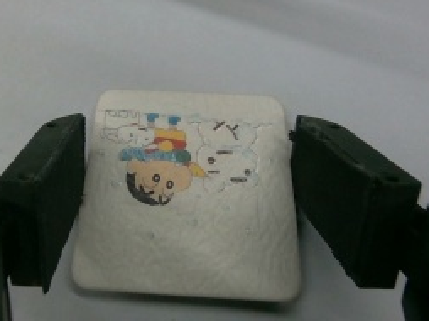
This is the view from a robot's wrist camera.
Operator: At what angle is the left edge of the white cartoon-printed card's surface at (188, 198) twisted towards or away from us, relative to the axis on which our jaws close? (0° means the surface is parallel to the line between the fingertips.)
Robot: away by 1°
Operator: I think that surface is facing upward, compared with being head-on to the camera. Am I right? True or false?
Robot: true
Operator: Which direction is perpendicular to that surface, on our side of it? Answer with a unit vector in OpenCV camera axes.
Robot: (0.13, -0.29, -0.95)
